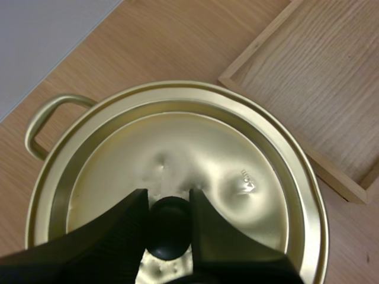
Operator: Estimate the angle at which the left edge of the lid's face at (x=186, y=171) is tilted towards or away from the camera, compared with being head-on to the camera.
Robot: 4 deg away
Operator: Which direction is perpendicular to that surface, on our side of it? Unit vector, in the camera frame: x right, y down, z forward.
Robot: (-0.06, -0.08, -0.99)
